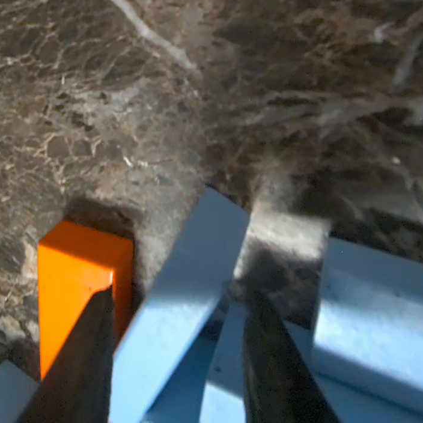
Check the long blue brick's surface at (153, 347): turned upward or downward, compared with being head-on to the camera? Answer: down
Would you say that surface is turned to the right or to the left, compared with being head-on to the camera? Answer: left
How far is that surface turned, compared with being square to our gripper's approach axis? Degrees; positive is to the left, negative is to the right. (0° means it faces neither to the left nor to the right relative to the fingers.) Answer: 21
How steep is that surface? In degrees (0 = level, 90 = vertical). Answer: 2°
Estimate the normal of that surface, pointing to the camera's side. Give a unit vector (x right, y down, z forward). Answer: (-0.28, 0.46, -0.84)
